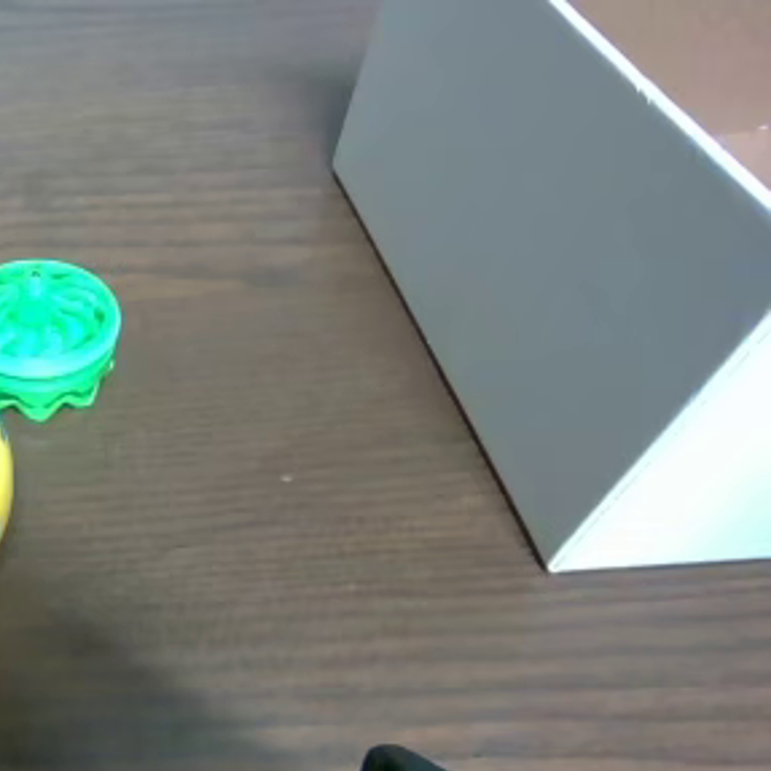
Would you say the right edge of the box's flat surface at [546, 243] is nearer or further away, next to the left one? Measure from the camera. nearer
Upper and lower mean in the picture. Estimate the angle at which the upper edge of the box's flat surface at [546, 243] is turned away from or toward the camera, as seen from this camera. 3° toward
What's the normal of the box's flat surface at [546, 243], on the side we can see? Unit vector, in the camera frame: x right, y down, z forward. x=-0.91, y=0.07, z=-0.42
